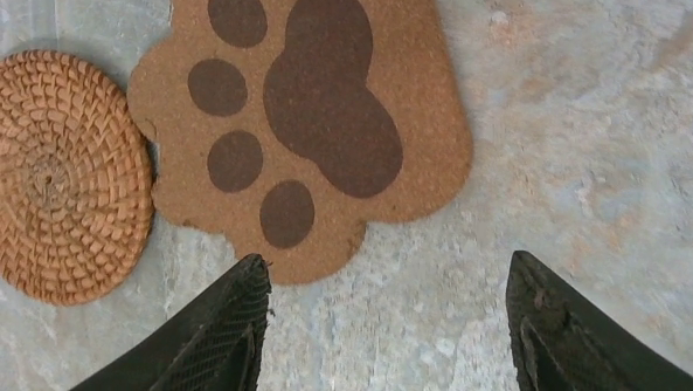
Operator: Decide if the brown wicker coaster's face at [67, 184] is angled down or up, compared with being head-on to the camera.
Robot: Down
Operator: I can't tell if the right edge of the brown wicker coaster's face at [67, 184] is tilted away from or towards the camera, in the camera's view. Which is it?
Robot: Towards
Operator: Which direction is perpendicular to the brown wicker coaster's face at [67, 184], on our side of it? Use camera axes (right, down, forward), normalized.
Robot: x=-0.36, y=0.26, z=-0.90
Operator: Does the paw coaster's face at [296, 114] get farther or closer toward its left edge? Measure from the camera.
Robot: Farther
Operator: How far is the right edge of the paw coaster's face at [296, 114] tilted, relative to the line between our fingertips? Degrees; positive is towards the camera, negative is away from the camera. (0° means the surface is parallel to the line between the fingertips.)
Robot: 15
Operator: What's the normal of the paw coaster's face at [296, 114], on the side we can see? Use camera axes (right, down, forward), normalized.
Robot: x=-0.34, y=0.25, z=-0.91
